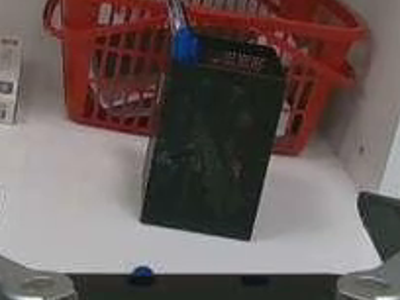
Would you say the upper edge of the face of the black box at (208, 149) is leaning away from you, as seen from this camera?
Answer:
No.
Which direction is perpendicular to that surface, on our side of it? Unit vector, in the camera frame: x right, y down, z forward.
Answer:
(0.04, 0.42, -0.91)
